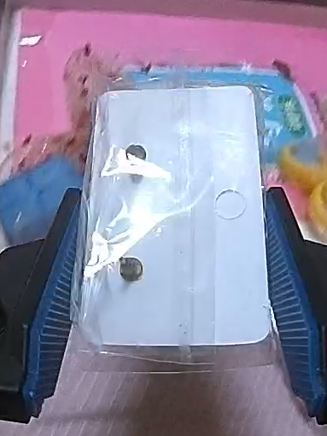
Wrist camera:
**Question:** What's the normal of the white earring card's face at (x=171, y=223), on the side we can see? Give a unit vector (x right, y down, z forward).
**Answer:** x=-0.04, y=-0.41, z=-0.91

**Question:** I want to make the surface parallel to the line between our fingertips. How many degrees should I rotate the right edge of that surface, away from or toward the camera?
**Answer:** turn it 3° away from the camera

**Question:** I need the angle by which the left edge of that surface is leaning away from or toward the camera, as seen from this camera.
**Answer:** 2° away

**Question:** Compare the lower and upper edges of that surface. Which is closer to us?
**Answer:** lower

